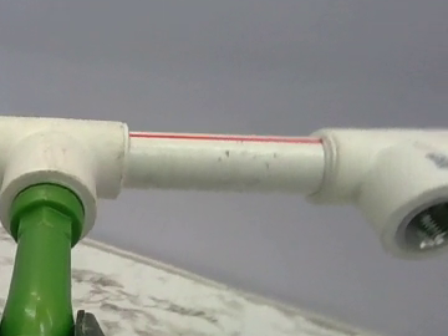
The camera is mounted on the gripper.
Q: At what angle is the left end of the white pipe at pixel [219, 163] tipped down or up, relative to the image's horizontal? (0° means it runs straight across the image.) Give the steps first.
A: Ends: left [125, 157]; right [324, 169]
Result: 3 degrees up
